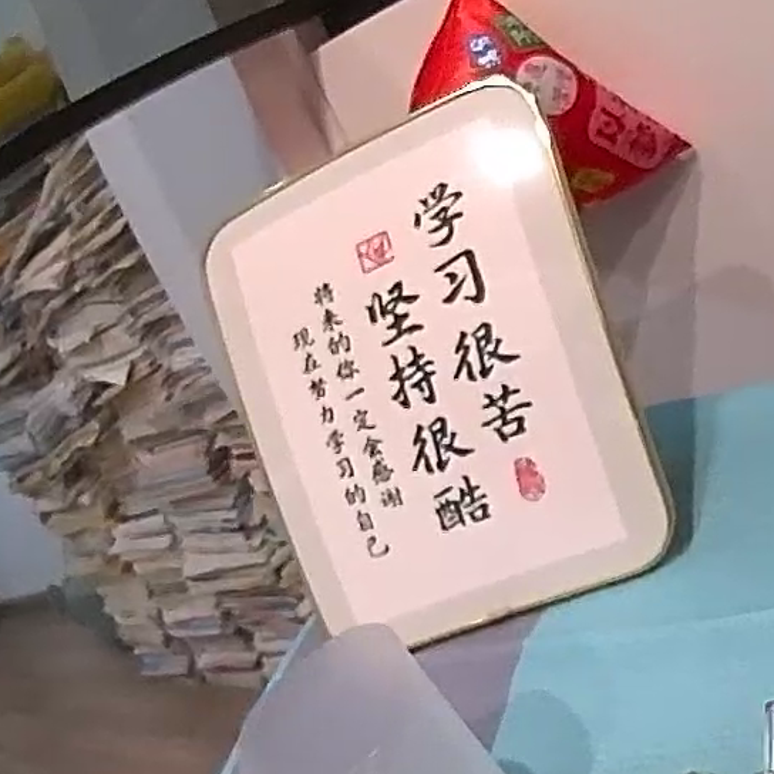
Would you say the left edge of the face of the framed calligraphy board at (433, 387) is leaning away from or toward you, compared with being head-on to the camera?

Away from me.

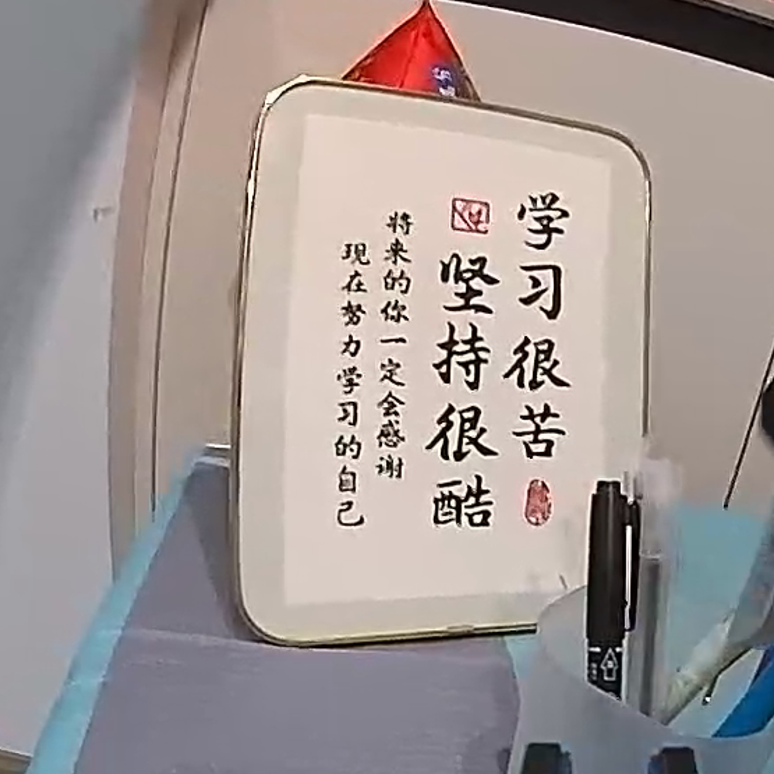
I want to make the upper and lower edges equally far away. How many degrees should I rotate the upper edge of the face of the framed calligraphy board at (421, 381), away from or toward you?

Turn it 6 degrees toward me.

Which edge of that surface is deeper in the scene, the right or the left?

The right edge.

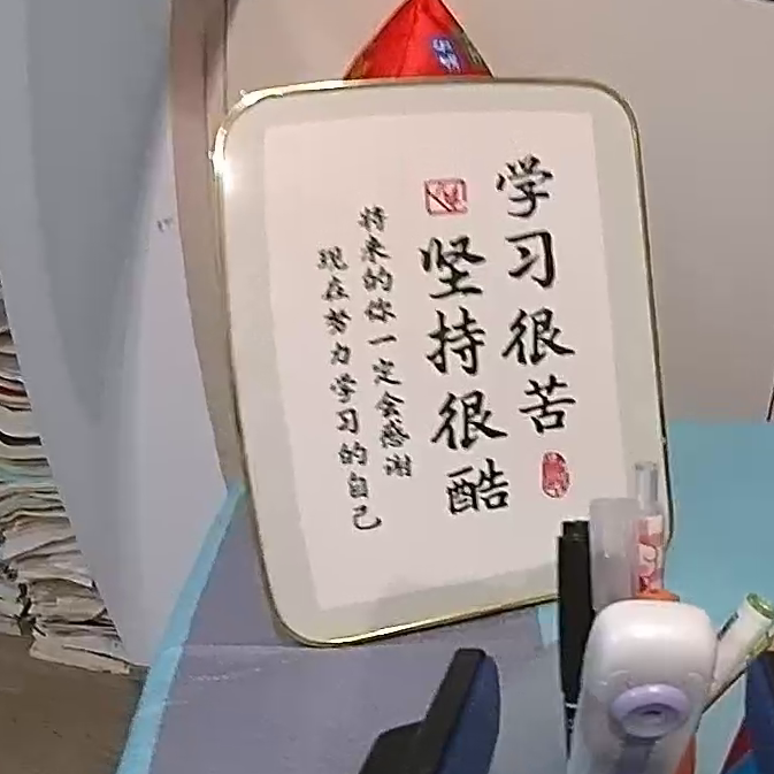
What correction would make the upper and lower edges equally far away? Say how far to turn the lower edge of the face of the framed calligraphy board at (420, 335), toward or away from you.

Turn it 4 degrees away from me.

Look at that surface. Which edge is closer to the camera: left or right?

The left edge.

